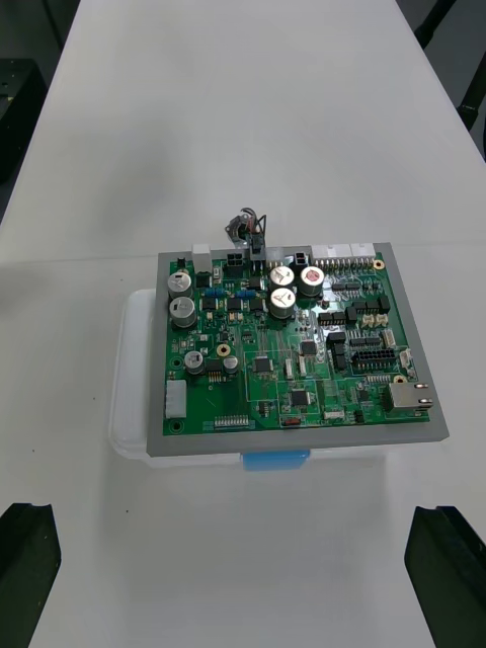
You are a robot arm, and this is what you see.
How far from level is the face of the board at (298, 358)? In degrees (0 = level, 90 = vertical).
2°.
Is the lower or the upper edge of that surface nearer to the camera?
The lower edge.
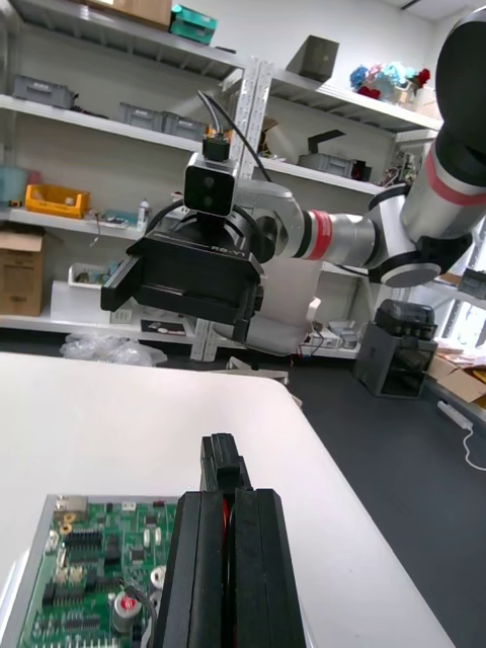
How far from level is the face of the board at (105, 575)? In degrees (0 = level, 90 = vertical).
3°.
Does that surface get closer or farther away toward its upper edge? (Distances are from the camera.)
Farther away.
